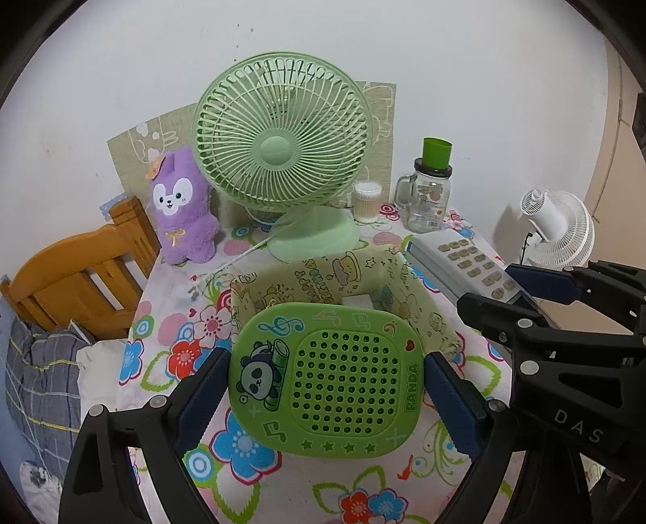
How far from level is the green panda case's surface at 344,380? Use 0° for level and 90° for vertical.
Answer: 23°
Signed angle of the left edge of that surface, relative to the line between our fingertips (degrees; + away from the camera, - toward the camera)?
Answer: -1
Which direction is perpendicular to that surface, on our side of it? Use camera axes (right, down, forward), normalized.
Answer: x=0.02, y=-0.42, z=-0.91
